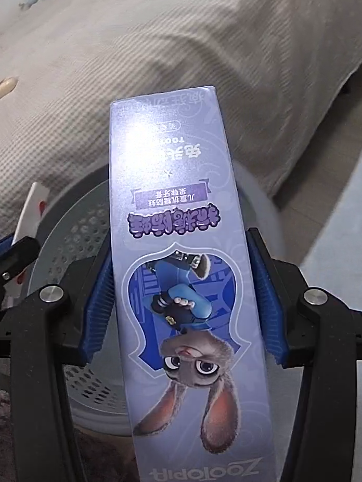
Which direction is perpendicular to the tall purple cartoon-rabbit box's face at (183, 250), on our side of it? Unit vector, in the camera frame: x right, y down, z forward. (-0.09, -0.21, -0.97)
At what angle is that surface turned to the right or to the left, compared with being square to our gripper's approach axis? left by 6°
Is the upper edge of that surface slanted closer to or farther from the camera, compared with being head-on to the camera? farther
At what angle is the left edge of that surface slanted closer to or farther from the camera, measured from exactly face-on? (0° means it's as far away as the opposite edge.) farther by 5°
